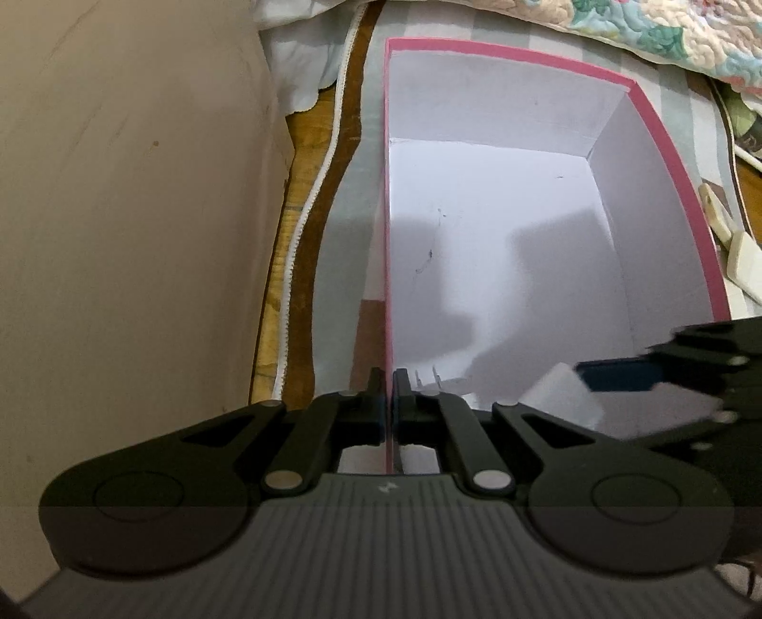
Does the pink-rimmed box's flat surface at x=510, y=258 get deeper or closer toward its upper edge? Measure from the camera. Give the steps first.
Normal (right, down, forward): [-0.02, -0.25, -0.97]
Result: Deeper
